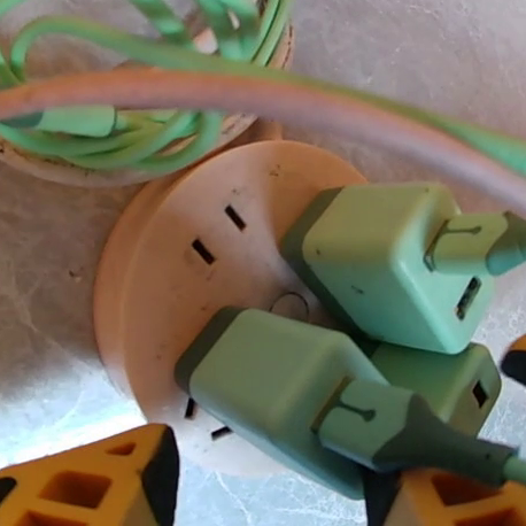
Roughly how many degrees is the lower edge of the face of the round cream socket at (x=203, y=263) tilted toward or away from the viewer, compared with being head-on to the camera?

5 deg away from the viewer.

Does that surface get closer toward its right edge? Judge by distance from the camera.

No.

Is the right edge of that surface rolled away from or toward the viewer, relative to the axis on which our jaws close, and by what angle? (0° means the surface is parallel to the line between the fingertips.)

28 deg away from the viewer.

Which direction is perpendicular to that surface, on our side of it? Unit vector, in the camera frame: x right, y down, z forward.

(0.48, 0.08, -0.87)

